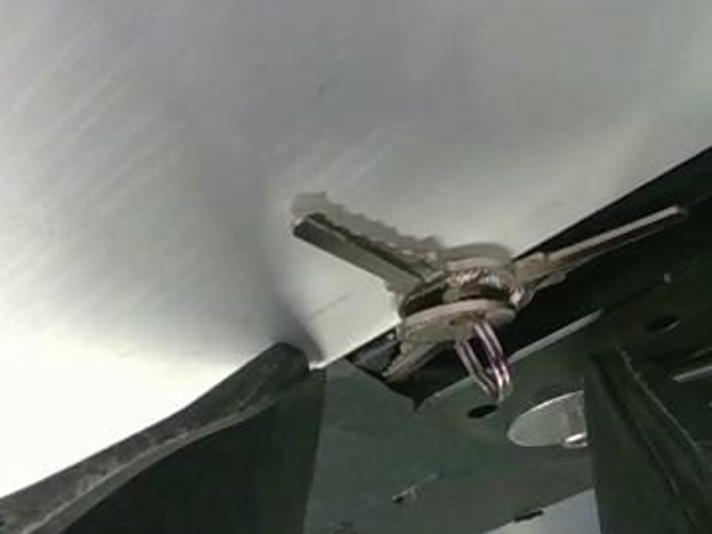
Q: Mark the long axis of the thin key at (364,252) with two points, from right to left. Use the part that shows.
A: (432,284) and (294,220)
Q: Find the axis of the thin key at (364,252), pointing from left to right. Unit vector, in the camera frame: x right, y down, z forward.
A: [0.68, 0.31, 0.66]
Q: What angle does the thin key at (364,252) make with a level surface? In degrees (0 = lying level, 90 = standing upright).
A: 2 degrees
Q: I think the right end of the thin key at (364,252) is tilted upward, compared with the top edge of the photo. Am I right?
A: no
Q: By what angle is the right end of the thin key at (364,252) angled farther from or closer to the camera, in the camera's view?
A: 42 degrees farther
